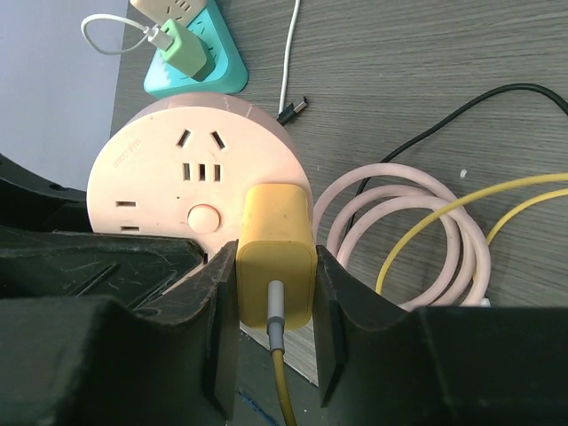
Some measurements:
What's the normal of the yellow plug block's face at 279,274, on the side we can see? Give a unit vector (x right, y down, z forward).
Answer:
x=0.03, y=0.45, z=-0.89
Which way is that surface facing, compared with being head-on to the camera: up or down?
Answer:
Down
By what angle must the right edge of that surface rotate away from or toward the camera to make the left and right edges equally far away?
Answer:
Turn it toward the camera by 2°
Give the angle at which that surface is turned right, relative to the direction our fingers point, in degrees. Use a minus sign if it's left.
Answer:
2
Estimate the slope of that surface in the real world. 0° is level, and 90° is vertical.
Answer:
52°
